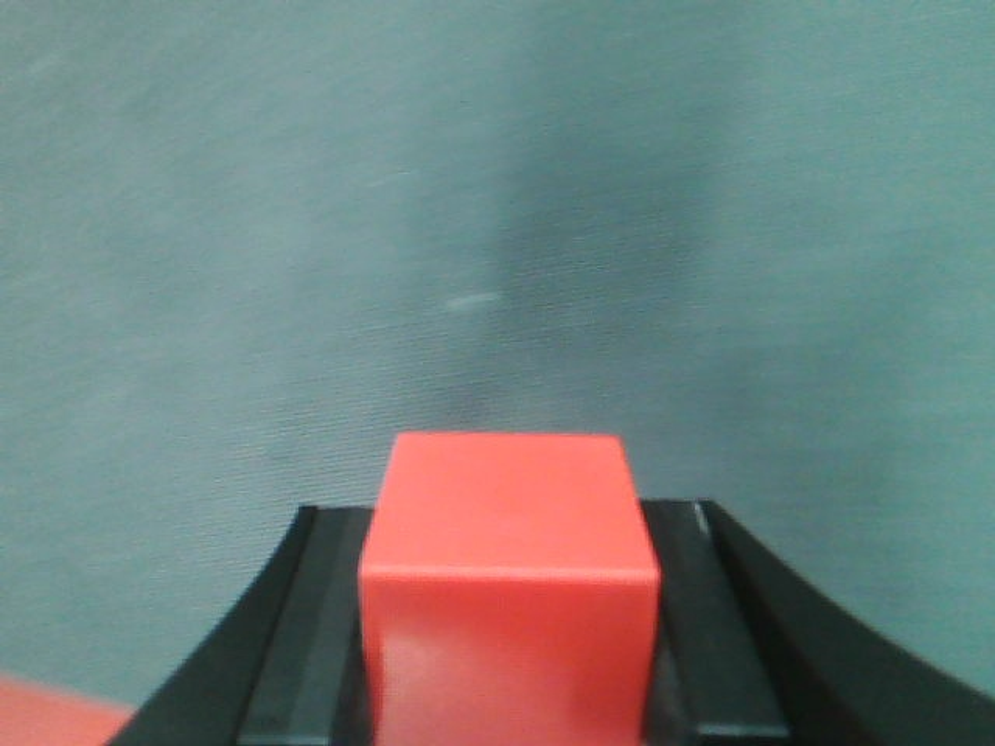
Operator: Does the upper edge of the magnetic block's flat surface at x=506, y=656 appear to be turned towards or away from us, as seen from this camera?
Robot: Towards.
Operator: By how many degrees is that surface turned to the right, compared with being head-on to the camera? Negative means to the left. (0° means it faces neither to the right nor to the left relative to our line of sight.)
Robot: 4
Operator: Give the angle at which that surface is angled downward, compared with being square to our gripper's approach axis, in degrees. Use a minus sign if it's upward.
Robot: 2
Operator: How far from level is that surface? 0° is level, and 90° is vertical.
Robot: 24 deg.
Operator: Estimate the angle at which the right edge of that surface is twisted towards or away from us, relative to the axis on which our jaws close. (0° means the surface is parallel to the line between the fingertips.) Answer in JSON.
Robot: {"direction": "away", "degrees": 2}
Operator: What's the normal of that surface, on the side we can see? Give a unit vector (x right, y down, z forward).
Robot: (0.04, 0.42, -0.91)
